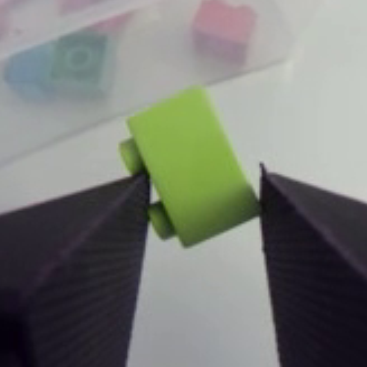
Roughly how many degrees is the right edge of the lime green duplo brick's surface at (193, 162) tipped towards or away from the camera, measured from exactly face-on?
0 degrees.

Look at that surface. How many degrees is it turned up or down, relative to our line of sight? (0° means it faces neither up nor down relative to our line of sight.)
5 degrees down.

